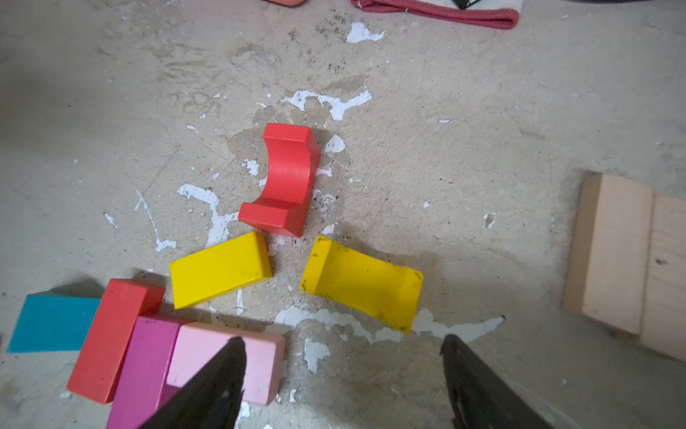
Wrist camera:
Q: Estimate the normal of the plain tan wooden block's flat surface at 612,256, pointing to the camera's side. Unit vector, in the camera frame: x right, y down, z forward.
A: [-0.15, -0.28, -0.95]
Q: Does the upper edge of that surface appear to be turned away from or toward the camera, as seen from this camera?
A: away
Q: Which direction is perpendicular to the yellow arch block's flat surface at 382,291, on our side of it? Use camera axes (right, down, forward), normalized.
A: [-0.28, -0.35, -0.89]
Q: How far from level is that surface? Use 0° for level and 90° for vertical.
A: 11 deg
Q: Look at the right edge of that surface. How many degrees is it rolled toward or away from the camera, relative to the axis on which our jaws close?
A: toward by 17 deg
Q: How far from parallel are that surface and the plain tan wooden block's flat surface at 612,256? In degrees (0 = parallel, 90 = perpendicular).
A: 9 deg
